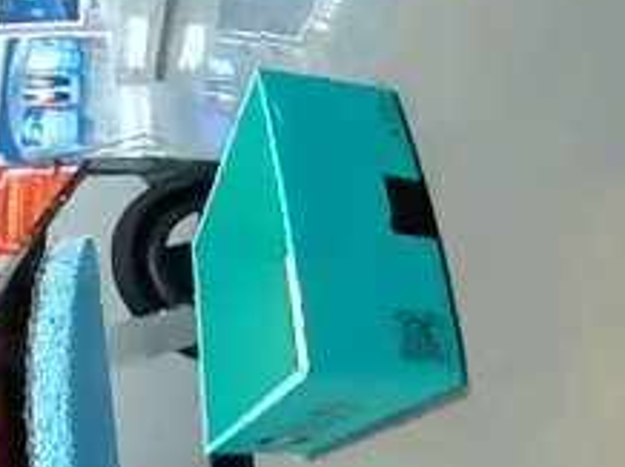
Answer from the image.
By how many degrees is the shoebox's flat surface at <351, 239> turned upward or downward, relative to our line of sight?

31° upward

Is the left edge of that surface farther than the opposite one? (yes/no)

no

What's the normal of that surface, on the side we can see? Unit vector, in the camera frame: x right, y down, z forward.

(0.37, -0.49, -0.79)

